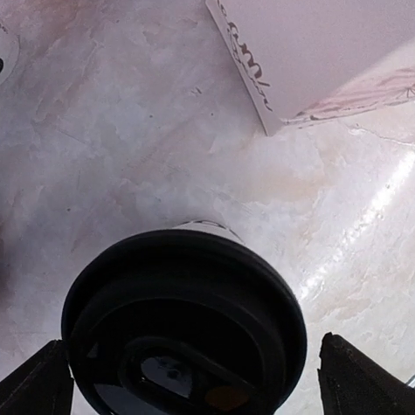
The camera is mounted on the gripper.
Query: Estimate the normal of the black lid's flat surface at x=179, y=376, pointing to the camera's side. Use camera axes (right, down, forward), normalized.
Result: (-0.05, 0.12, -0.99)
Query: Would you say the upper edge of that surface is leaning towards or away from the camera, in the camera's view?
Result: Towards
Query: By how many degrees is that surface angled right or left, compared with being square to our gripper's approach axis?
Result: Left by 6°
